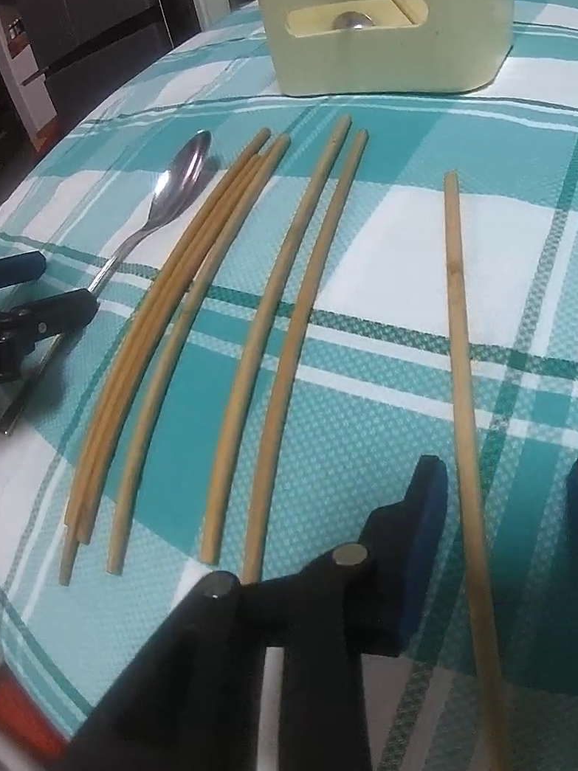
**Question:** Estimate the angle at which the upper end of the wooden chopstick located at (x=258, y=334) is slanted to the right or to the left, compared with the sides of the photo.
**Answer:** 18° right

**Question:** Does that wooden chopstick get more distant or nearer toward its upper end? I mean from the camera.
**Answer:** more distant

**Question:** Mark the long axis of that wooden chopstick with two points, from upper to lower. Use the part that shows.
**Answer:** (x=350, y=117) and (x=208, y=563)

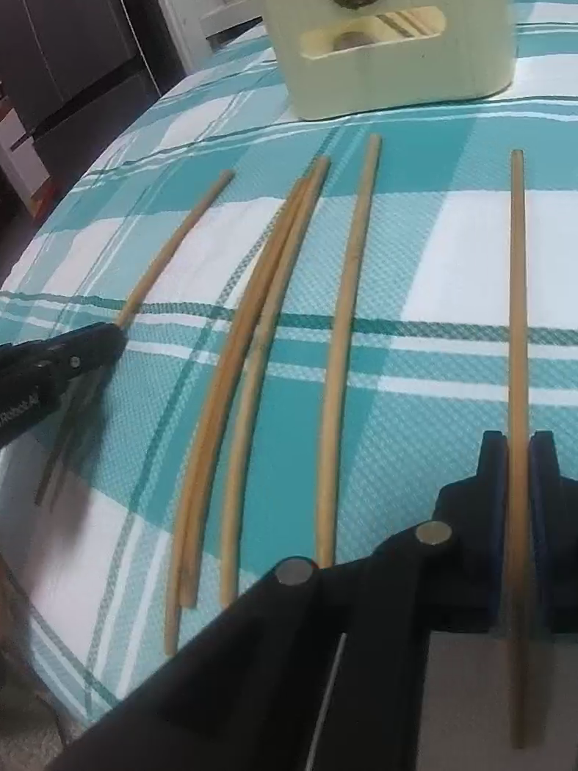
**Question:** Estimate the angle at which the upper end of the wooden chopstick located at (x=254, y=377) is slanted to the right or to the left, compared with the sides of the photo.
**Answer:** 13° right

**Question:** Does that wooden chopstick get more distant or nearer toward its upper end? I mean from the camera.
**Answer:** more distant

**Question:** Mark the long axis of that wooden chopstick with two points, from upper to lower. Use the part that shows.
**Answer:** (x=325, y=157) and (x=225, y=606)

